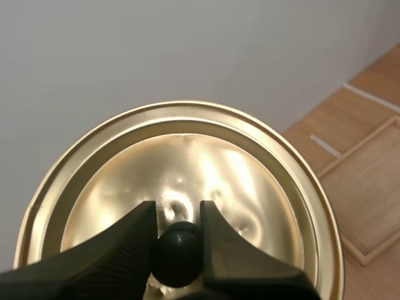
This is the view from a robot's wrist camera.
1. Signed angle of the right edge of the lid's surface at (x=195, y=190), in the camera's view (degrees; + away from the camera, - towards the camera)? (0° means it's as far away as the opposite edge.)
-3
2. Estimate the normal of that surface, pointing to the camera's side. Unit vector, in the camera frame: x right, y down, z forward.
(-0.04, -0.20, -0.98)
